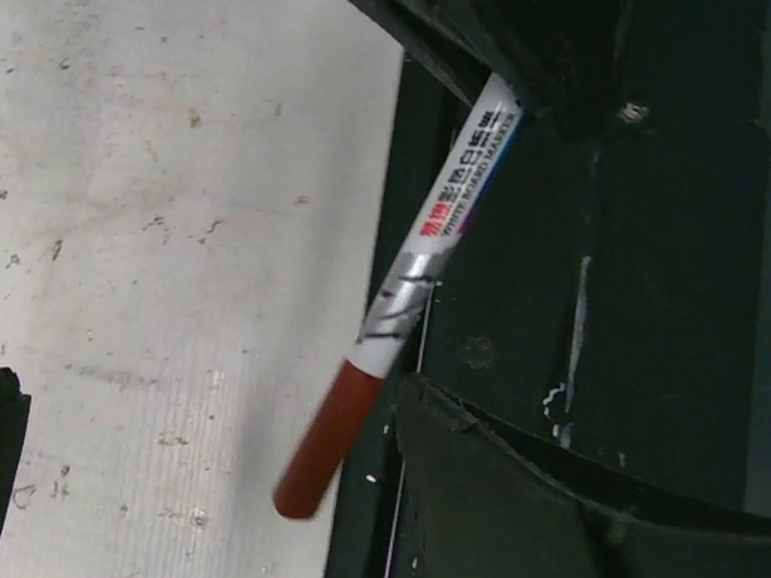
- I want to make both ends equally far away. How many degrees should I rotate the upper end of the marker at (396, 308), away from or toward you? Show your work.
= Ends: upper (509, 80); lower (290, 520)
Axis, lower to upper (right, down, forward): x=0.43, y=-0.90, z=-0.05
Result: turn it away from me by 5°
